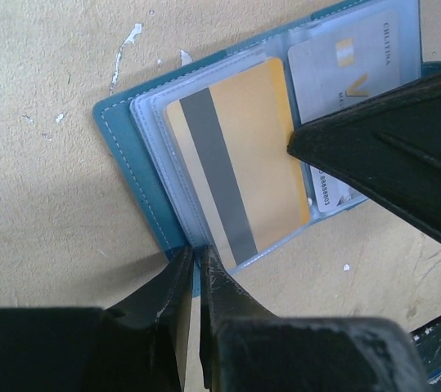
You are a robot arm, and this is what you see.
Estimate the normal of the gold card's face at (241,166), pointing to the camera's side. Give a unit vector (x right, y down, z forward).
x=0.41, y=0.32, z=-0.85
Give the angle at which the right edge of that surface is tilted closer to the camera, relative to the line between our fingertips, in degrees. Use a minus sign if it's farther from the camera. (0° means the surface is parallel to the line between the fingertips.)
-23
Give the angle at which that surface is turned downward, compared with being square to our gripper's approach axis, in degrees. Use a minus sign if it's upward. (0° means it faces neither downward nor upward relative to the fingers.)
-27
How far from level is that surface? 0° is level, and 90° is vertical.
2 degrees.
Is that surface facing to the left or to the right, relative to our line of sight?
Right.
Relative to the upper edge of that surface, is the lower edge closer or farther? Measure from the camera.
Farther.
